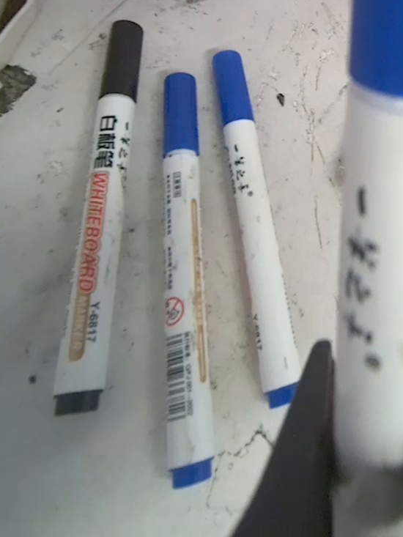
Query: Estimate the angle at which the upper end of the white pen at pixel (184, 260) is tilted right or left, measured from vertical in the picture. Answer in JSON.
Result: {"direction": "left", "degrees": 2}
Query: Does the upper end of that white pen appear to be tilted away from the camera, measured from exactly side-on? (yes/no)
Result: yes
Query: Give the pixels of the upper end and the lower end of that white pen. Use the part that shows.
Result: (178, 73) and (191, 485)
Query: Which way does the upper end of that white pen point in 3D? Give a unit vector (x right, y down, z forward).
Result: [-0.10, -0.97, 0.21]
